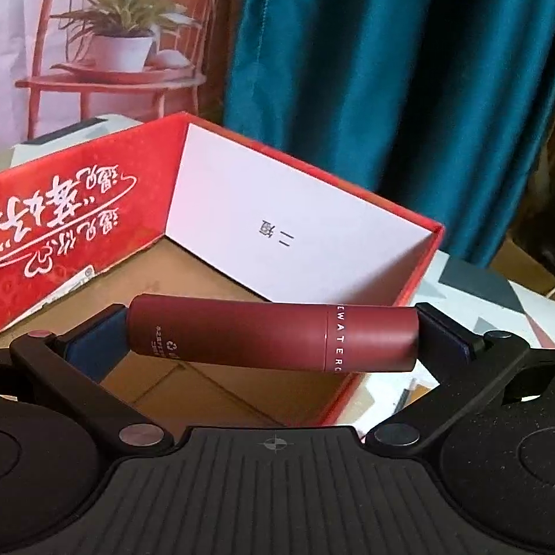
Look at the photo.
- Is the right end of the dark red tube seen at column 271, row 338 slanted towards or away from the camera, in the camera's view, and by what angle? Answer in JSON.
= {"direction": "towards", "degrees": 3}
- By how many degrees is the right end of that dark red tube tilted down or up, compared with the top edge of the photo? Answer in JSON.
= {"direction": "down", "degrees": 4}
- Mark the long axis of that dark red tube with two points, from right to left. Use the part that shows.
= column 418, row 342 and column 125, row 323
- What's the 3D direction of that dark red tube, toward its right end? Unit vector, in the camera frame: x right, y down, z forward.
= (1.00, 0.06, -0.04)
